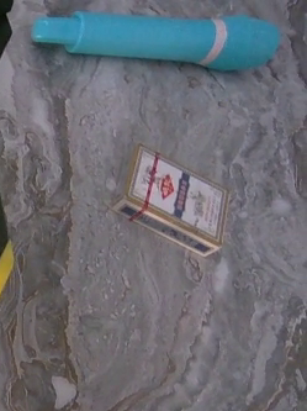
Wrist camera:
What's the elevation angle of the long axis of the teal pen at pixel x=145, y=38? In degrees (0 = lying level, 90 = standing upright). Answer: 4°.
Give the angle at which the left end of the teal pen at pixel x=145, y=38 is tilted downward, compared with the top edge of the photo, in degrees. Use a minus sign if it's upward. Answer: -4
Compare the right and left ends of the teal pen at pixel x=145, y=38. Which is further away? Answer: Right.
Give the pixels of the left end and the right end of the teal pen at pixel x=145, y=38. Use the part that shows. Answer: x=32, y=29 and x=276, y=47
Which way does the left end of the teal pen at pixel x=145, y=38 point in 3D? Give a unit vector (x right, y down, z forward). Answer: (-0.80, -0.04, -0.60)
